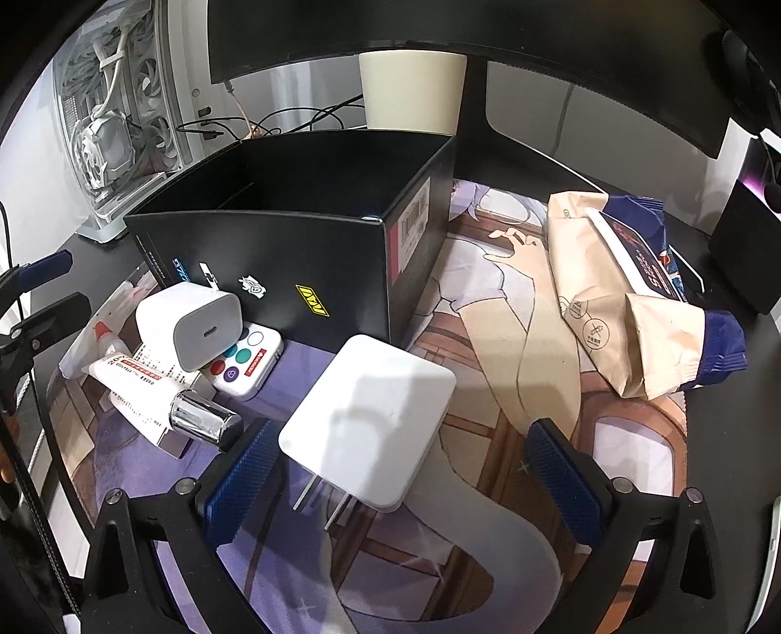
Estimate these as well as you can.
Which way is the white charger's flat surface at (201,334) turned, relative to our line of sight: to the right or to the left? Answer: Right.
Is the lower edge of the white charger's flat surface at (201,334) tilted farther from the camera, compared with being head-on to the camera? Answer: Yep.
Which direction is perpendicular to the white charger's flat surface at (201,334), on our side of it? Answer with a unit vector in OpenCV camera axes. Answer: x=0.93, y=0.23, z=-0.29
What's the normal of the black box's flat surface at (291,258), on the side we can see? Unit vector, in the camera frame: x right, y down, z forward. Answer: x=-0.34, y=0.69, z=-0.64
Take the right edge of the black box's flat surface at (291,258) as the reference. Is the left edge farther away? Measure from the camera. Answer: Yep.
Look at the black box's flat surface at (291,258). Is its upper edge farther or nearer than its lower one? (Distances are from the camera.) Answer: Nearer.
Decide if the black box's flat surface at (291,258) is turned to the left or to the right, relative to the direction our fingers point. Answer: Left.
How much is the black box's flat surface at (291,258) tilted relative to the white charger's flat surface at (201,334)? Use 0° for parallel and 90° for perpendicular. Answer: 88 deg.
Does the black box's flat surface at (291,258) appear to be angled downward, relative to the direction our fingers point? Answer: Yep.
